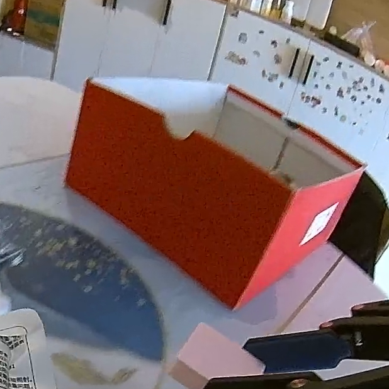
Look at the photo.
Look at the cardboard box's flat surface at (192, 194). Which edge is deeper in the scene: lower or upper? the lower edge
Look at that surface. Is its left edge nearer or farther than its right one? farther
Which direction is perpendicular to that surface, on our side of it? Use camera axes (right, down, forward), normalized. (-0.52, 0.14, -0.84)
